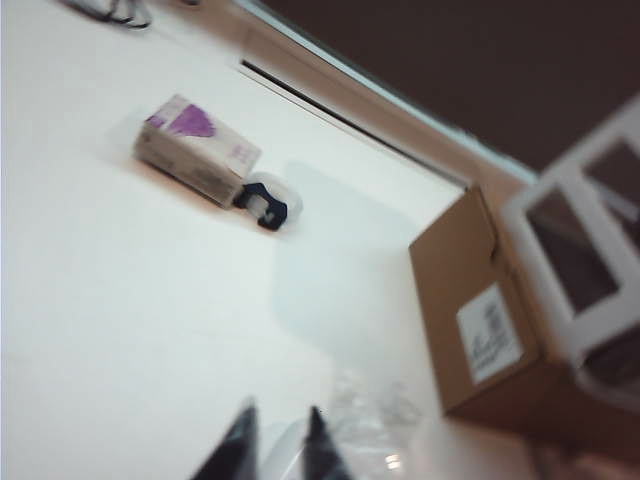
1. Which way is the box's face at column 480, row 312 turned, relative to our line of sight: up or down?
Up.
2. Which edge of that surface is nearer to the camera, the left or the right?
Right.
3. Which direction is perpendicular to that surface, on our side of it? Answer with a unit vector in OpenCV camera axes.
(-0.85, -0.39, -0.37)
